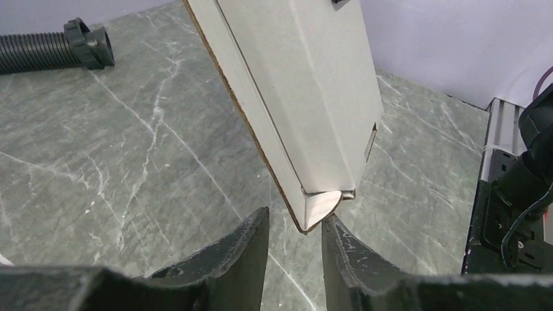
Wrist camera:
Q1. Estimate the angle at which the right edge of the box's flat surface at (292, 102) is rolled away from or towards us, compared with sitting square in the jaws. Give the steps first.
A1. Normal (right, down, forward): [-0.11, 0.53, -0.84]
Line between the fingertips: [0.99, 0.01, -0.10]
Result: 1° towards

